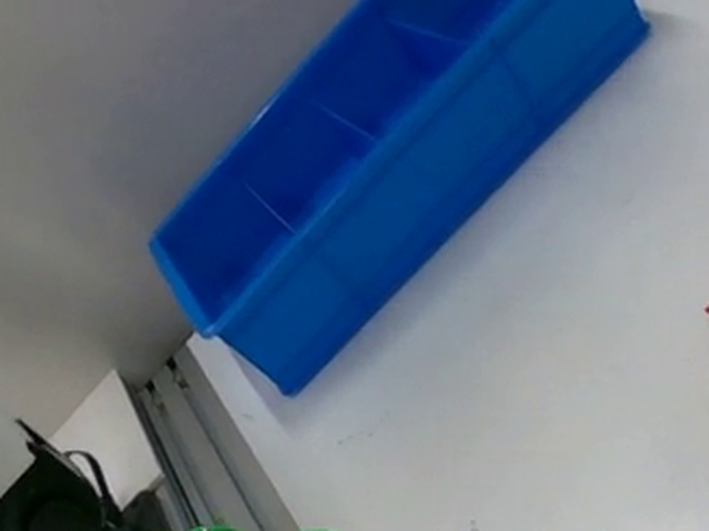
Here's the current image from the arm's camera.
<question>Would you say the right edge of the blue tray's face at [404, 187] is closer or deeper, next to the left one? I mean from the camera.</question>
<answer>deeper</answer>
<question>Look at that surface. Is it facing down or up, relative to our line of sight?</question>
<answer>down</answer>
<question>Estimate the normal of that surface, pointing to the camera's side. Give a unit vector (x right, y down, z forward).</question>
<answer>x=0.42, y=0.38, z=-0.83</answer>
